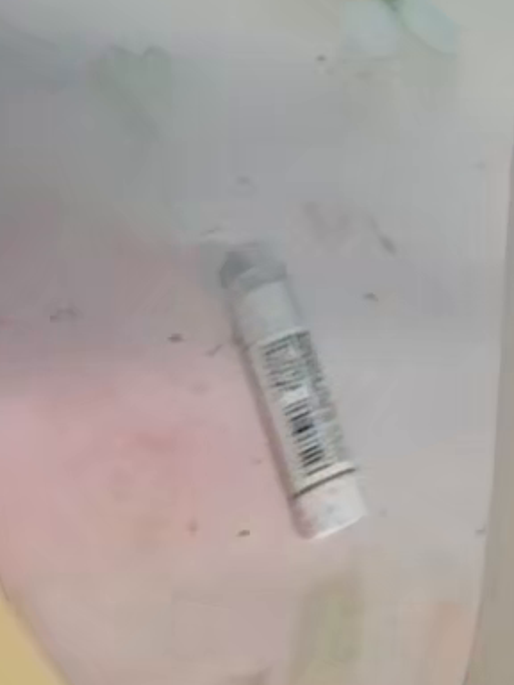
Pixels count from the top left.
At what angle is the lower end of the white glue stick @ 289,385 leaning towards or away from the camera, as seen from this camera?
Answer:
Towards the camera by 11°
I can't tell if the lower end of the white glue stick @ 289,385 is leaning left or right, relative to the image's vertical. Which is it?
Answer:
Right
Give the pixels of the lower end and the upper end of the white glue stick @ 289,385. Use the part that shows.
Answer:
338,531 and 242,245
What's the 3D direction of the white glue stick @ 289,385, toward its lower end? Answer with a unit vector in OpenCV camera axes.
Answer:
x=0.35, y=0.91, z=-0.23
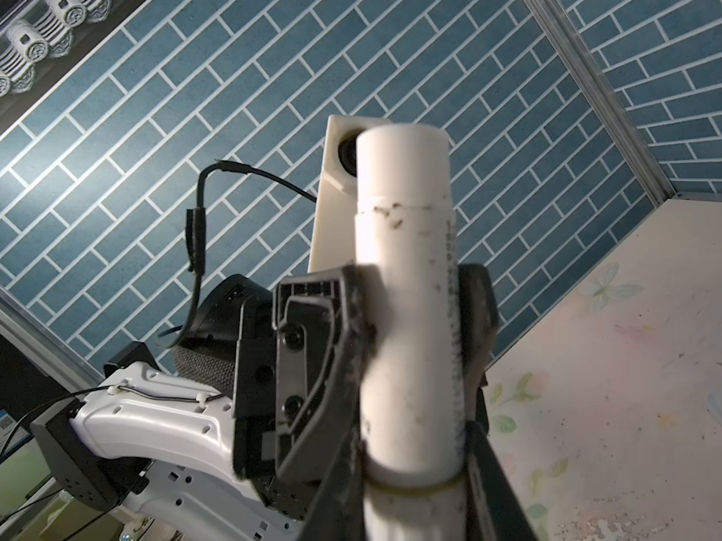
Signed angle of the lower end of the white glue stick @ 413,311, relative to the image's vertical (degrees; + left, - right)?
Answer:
-2
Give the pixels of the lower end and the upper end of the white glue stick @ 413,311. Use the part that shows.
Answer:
421,540 and 408,124
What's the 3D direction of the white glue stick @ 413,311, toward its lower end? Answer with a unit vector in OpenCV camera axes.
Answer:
x=0.02, y=1.00, z=0.00
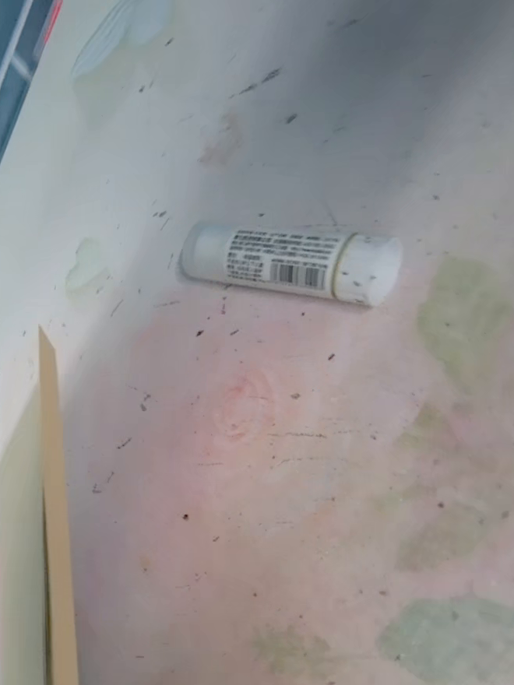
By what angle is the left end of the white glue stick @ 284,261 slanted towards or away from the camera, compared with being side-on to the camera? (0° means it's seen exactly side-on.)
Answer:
Away from the camera by 29°
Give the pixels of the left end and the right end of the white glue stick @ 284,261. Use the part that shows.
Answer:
182,248 and 398,275
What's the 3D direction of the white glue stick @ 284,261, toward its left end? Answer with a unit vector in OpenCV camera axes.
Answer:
x=-0.84, y=-0.24, z=0.48
